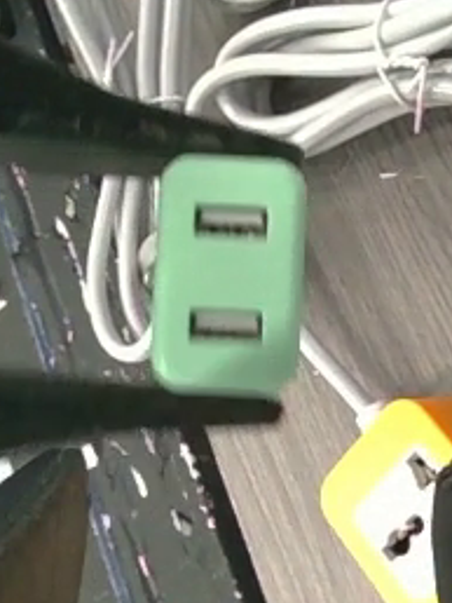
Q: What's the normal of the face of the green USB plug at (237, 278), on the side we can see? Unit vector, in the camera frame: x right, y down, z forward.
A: (-0.04, -0.02, -1.00)
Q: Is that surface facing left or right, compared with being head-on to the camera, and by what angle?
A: left by 1 degree
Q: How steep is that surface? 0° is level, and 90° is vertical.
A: 42 degrees
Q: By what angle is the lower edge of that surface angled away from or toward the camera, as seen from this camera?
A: toward by 3 degrees
